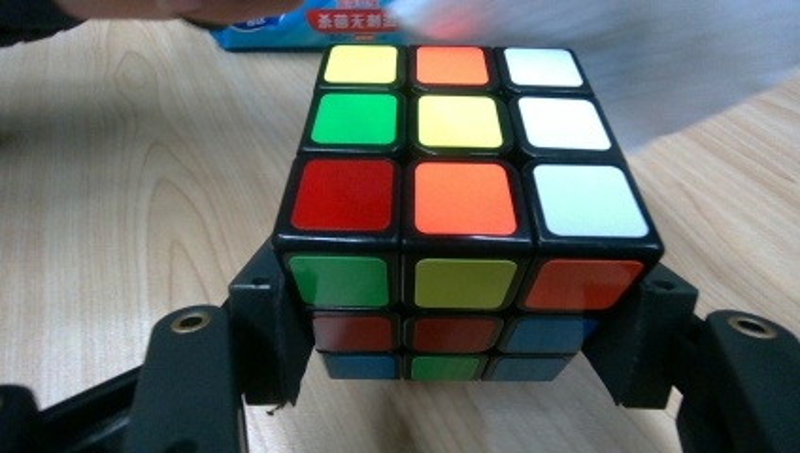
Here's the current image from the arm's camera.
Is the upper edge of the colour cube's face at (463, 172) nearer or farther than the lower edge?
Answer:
farther
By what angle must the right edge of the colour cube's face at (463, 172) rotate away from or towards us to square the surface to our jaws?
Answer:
turn it away from us by 1 degree
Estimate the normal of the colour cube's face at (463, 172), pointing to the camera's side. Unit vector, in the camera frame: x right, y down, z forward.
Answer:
x=-0.01, y=-0.56, z=-0.83
